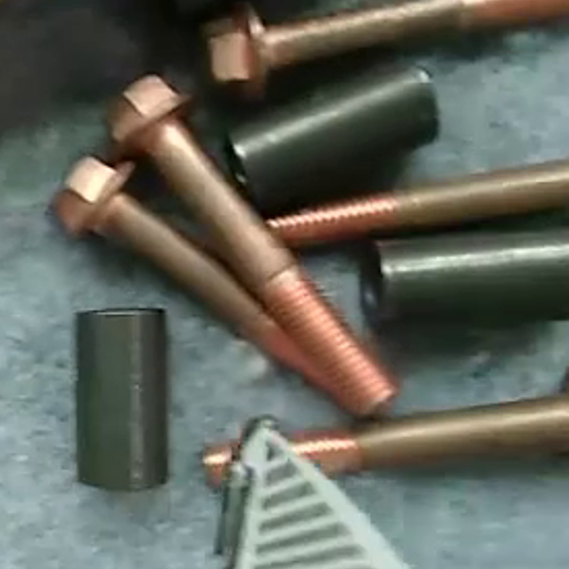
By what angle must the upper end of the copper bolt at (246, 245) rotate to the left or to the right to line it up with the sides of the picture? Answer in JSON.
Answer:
{"turn": "right", "degrees": 39}
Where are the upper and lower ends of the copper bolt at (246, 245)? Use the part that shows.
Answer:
(122, 92) and (379, 408)
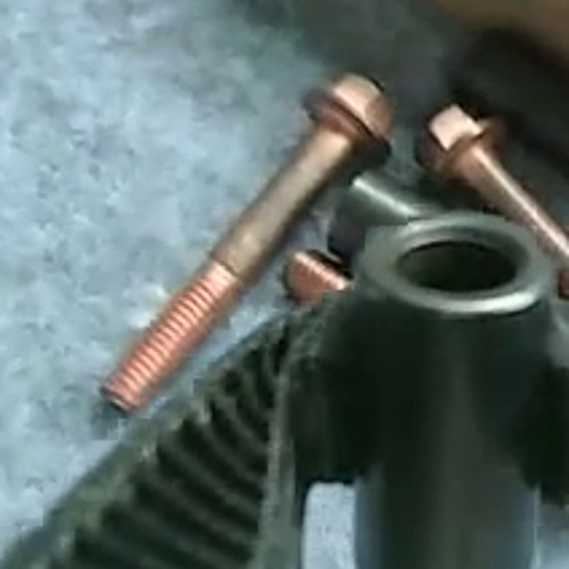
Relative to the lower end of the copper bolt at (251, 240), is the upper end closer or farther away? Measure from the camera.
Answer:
farther away
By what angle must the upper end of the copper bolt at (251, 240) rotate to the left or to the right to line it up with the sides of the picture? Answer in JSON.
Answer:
{"turn": "left", "degrees": 39}
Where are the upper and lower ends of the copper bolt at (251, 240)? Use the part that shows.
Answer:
(376, 85) and (116, 408)
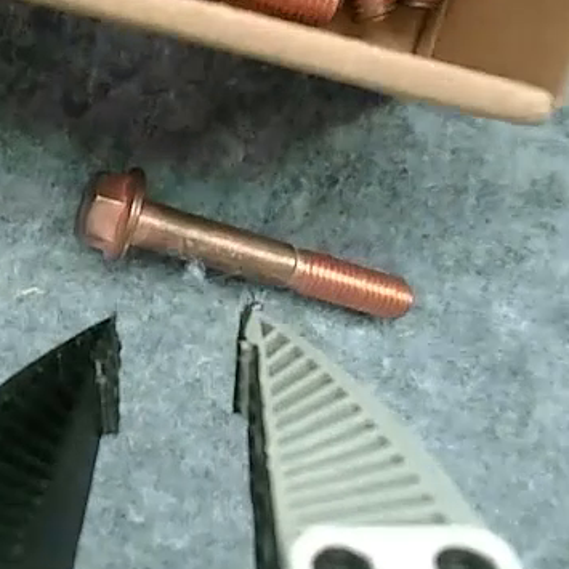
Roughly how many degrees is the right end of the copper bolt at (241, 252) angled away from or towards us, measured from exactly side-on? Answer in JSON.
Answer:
{"direction": "away", "degrees": 23}
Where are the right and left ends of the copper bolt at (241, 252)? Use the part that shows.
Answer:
(412, 305) and (81, 203)
